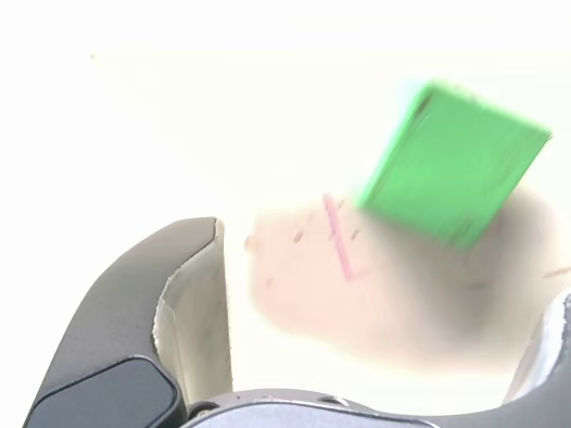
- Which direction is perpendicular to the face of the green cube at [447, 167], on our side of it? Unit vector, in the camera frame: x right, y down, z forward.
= x=-0.05, y=0.33, z=-0.94
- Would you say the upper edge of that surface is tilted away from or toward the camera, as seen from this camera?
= toward the camera
